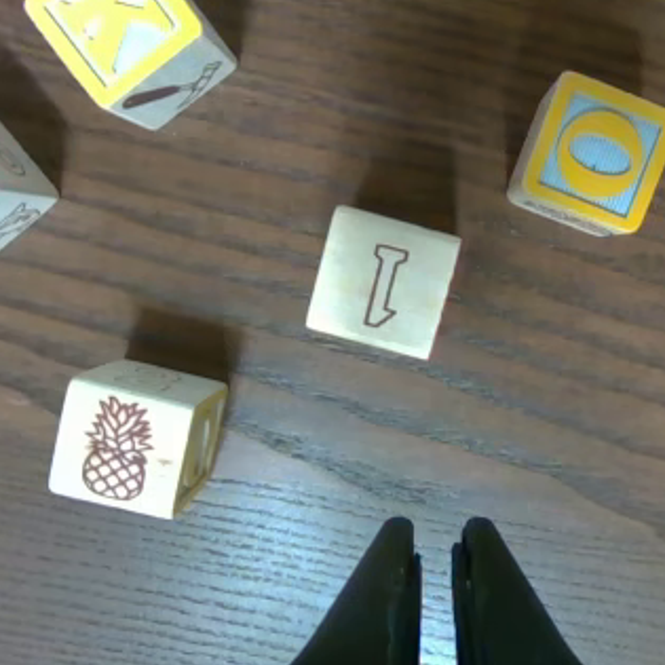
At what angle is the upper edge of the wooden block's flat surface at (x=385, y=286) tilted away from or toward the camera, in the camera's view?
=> 3° toward
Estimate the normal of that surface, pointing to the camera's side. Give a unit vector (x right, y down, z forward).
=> (-0.13, 0.12, -0.98)
